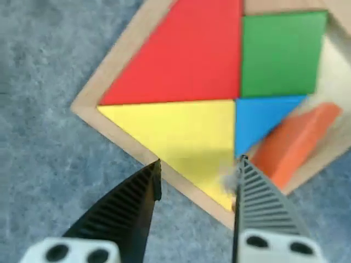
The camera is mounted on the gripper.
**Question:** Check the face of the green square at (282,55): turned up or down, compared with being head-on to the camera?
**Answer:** Down.

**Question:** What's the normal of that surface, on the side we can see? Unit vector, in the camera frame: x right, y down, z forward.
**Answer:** x=-0.05, y=0.40, z=-0.92

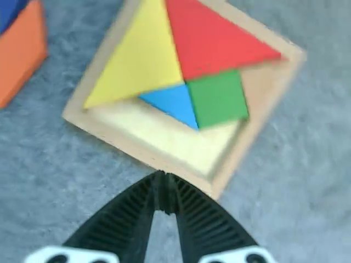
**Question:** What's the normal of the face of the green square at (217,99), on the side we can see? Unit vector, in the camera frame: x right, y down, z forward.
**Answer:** x=0.03, y=0.06, z=-1.00

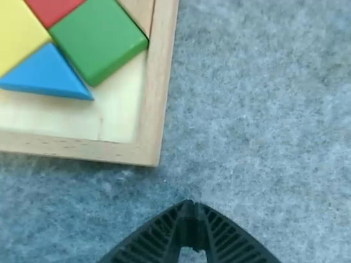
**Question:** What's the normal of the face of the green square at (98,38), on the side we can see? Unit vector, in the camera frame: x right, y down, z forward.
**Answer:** x=-0.16, y=-0.21, z=-0.97

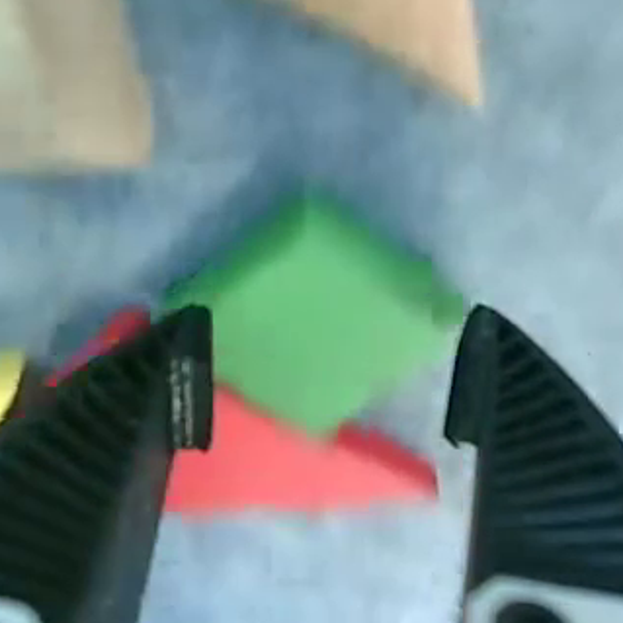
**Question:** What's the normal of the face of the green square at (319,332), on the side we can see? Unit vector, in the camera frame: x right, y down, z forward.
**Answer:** x=-0.03, y=0.72, z=-0.70

